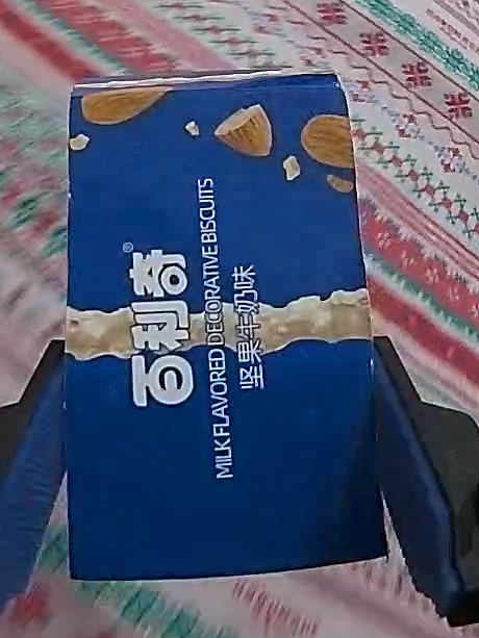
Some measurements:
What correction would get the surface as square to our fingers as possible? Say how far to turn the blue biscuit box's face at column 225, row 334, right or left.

Turn it left by 1 deg.

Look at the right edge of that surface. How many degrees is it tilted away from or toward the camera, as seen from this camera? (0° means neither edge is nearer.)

Away from the camera by 2 deg.

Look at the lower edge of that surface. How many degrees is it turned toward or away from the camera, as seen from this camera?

Toward the camera by 5 deg.

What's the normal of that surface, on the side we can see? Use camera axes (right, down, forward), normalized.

x=0.05, y=-0.12, z=-0.99

